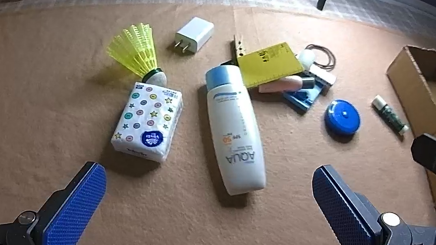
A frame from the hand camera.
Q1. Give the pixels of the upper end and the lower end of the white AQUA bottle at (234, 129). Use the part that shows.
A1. (219, 65) and (248, 192)

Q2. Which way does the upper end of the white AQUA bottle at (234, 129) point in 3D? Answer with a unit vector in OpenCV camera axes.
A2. x=-0.18, y=-0.88, z=0.43

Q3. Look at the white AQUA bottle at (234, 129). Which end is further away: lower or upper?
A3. the upper end

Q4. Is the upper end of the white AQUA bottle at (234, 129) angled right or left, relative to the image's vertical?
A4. left

